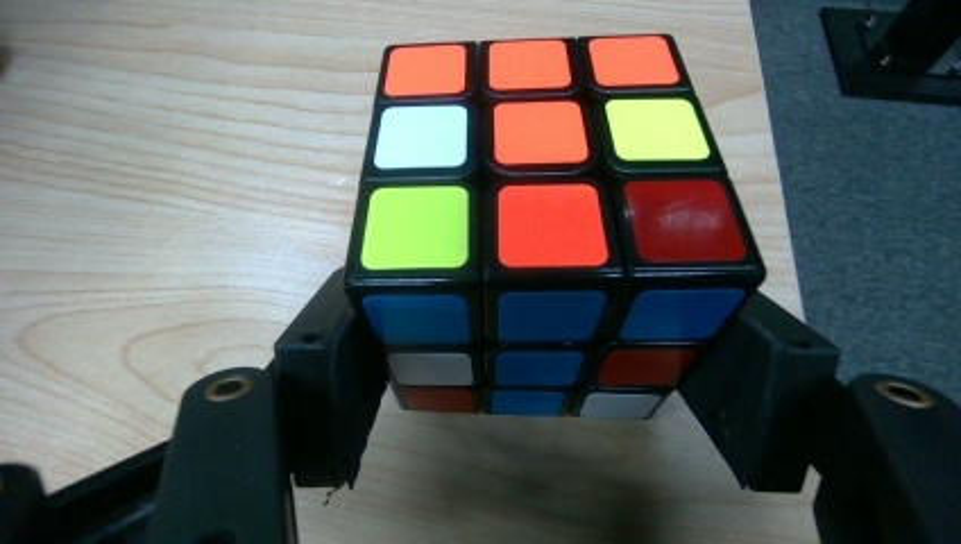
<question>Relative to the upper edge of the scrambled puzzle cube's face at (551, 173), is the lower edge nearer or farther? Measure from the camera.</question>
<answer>nearer</answer>
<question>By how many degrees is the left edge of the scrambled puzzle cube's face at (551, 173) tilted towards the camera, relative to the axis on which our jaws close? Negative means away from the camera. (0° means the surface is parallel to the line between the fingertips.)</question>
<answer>-2</answer>
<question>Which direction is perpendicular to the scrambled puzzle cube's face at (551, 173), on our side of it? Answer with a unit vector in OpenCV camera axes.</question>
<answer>[-0.03, -0.48, -0.88]</answer>
